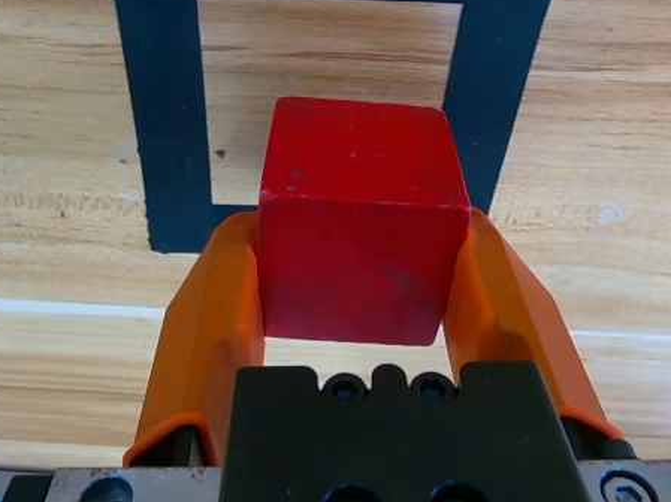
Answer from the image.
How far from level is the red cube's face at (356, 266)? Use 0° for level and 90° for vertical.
2°.
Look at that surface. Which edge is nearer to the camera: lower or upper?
Upper.
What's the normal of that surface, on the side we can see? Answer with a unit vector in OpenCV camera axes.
[0.02, 0.65, -0.76]
